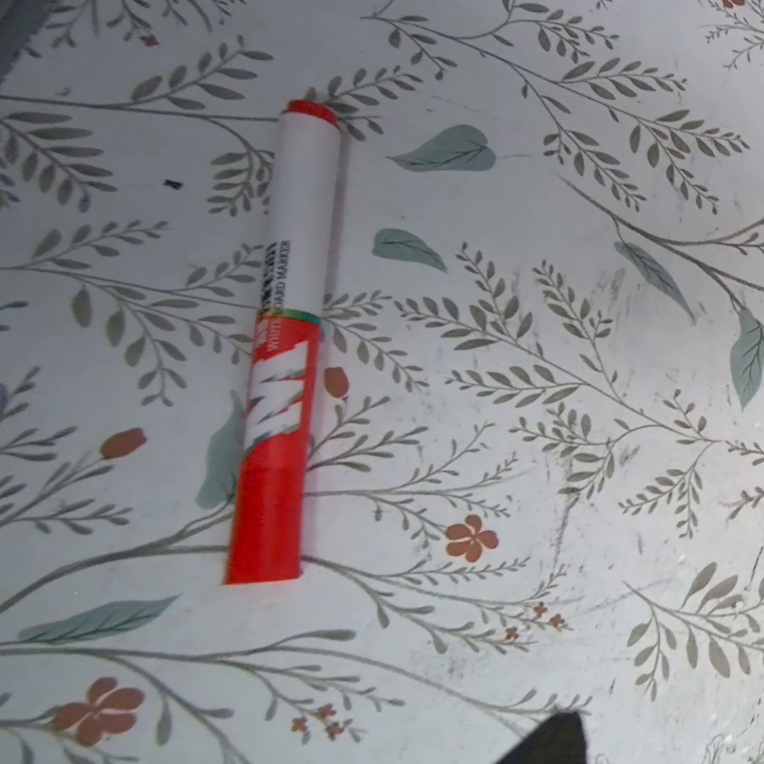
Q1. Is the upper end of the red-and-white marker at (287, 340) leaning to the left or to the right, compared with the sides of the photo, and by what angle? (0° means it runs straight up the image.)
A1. 7 degrees right

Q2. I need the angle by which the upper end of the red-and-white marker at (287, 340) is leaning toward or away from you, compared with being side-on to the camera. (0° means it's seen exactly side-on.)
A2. 16 degrees away

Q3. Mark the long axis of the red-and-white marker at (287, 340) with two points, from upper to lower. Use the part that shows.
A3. (315, 103) and (259, 582)

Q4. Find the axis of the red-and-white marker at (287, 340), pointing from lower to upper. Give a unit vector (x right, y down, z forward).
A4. (0.07, -0.97, 0.22)

